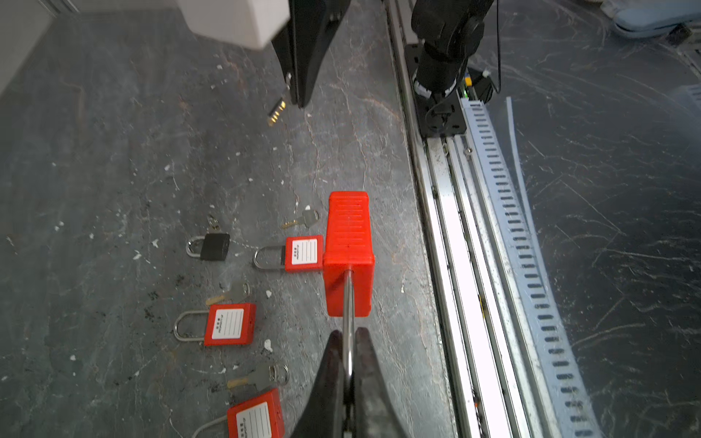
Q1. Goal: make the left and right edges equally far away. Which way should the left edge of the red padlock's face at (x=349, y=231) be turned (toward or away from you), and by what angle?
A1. 0 deg

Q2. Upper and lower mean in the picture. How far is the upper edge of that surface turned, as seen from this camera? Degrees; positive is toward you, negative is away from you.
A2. -49

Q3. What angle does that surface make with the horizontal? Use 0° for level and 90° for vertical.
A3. 29 deg

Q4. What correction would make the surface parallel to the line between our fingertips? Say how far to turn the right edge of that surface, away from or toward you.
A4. 0 deg

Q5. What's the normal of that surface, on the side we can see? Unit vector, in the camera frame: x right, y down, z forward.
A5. (0.00, -0.78, -0.62)

